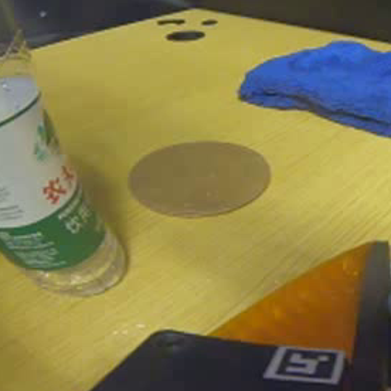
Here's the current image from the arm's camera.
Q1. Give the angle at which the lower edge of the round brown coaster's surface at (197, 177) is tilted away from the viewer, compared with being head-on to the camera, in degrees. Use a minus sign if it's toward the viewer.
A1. -54

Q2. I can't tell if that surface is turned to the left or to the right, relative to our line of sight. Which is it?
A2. To the left.

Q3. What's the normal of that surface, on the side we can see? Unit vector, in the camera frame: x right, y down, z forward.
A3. [-0.16, -0.77, -0.61]

